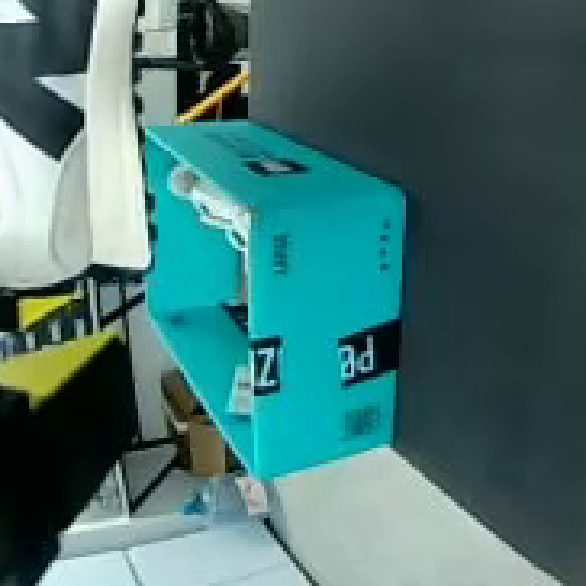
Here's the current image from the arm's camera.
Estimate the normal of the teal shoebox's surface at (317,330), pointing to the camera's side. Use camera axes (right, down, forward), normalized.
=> x=0.45, y=0.35, z=-0.82
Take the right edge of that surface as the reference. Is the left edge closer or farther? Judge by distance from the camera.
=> closer
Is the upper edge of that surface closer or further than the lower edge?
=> closer
